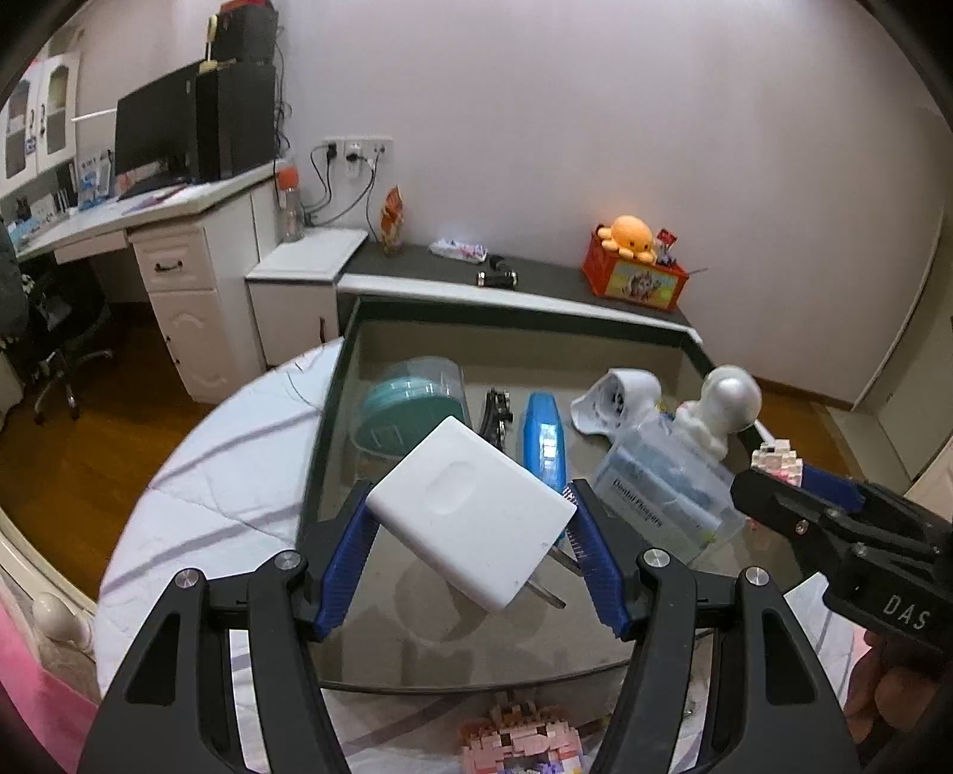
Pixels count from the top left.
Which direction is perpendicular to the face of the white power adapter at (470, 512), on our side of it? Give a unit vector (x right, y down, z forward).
x=0.04, y=-0.64, z=-0.76

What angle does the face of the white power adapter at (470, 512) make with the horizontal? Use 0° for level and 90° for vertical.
9°

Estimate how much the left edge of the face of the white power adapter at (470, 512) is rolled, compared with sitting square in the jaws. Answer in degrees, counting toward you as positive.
0

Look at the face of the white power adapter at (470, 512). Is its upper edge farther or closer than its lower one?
farther

